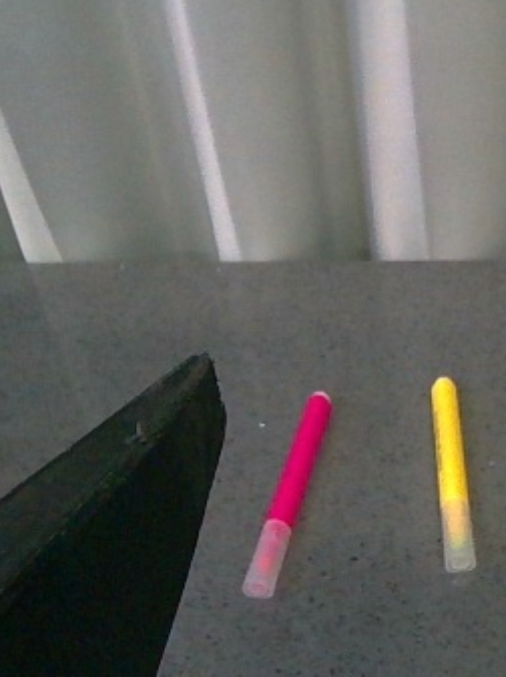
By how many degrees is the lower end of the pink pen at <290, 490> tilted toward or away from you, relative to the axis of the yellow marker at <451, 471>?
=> Away by 3°
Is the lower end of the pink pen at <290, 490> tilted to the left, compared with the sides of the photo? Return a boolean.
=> True
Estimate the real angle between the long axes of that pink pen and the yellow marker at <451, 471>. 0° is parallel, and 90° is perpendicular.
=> 11°
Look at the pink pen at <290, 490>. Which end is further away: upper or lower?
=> Upper
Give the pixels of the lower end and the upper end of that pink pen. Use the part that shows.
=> <255, 597> and <323, 392>
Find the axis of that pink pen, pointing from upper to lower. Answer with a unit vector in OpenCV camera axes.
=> (-0.29, 0.65, -0.70)
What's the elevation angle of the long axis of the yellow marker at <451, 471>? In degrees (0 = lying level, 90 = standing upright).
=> 3°
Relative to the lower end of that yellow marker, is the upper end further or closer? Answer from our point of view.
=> Further
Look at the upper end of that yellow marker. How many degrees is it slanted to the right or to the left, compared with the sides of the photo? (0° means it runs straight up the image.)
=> Left by 6°
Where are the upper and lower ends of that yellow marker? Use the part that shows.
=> <442, 378> and <461, 571>
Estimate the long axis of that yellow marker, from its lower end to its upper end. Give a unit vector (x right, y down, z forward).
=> (0.11, -0.65, 0.75)
